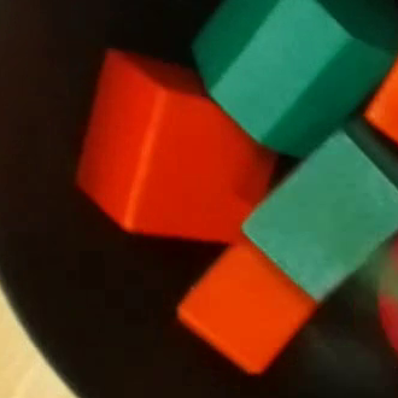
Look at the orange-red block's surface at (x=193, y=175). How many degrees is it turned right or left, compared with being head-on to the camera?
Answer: 35° right
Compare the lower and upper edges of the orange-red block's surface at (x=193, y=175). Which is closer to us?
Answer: upper
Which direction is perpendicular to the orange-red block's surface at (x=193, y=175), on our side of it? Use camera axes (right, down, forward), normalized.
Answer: [0.52, 0.45, -0.73]
